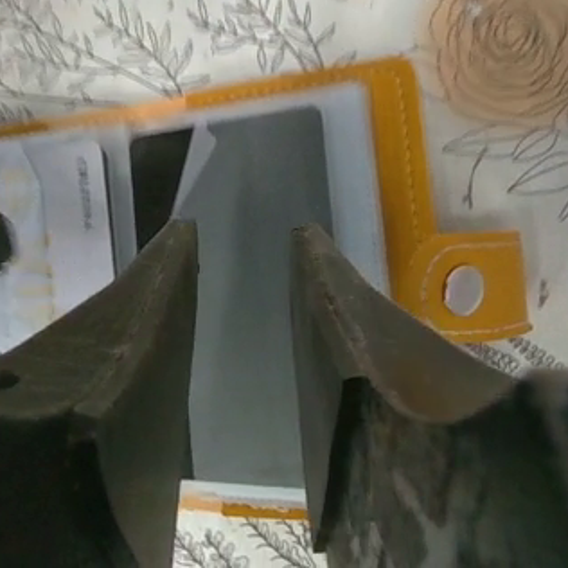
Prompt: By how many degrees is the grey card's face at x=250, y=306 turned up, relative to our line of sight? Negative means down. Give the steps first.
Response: Normal (right, down, forward): [-0.34, 0.10, -0.94]
Result: -8

